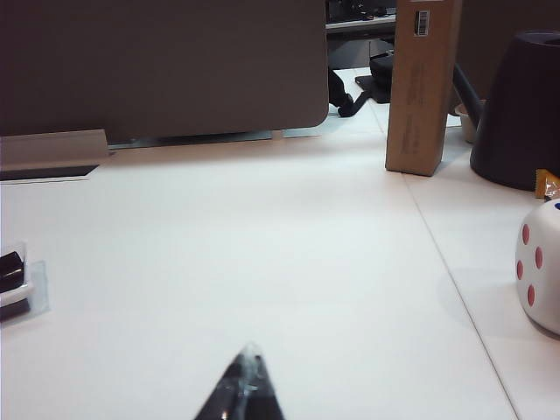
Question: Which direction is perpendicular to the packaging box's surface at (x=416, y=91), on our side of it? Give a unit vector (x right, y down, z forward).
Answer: x=-0.51, y=0.45, z=-0.73

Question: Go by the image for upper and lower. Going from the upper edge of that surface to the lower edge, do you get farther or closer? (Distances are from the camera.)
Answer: Farther.

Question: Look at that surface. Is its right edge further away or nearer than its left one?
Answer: Nearer.

